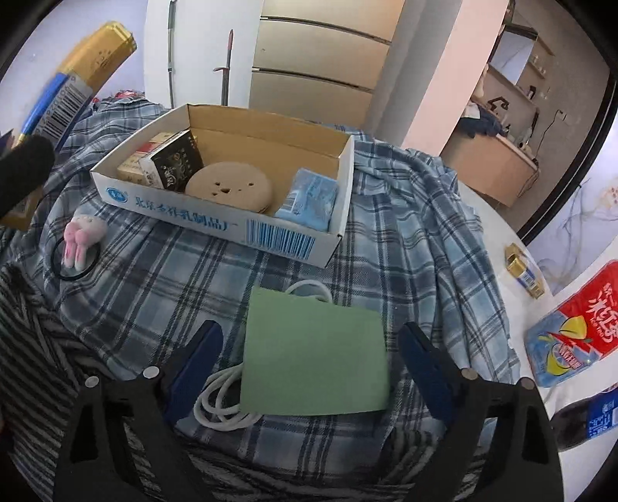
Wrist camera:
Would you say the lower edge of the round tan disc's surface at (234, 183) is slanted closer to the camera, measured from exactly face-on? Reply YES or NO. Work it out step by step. Normal (right, down, forward): [0.23, -0.59, -0.78]
Result: YES
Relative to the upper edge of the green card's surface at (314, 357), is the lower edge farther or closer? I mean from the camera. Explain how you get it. Normal (right, down, forward): [0.43, -0.52, -0.74]
Result: Closer.
